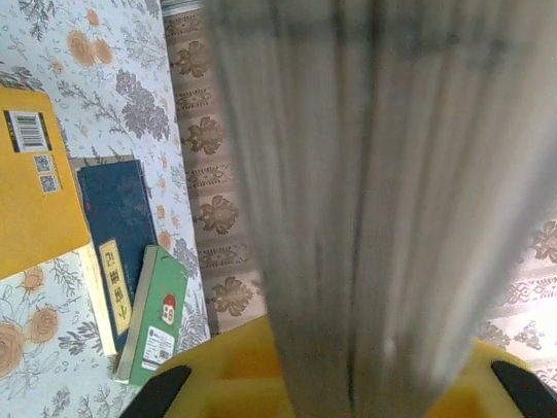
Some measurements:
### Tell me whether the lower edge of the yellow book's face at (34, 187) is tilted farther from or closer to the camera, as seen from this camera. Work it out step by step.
Normal (right, down, forward): x=0.95, y=-0.20, z=-0.22
Result: closer

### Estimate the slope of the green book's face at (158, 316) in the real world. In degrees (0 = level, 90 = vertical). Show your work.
Normal (right, down, forward): x=0.97, y=-0.11, z=-0.23
Up: x=0.96, y=-0.17, z=-0.22
Result: 3°

